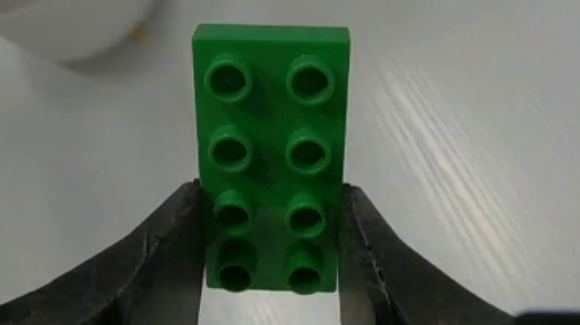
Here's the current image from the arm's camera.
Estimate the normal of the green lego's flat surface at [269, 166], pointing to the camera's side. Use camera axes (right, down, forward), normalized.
x=-0.05, y=0.46, z=-0.89
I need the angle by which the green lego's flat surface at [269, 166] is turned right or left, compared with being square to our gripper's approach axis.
2 degrees left
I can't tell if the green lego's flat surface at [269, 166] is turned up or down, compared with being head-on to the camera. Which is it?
down
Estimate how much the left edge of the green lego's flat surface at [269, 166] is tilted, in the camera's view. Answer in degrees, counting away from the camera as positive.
5
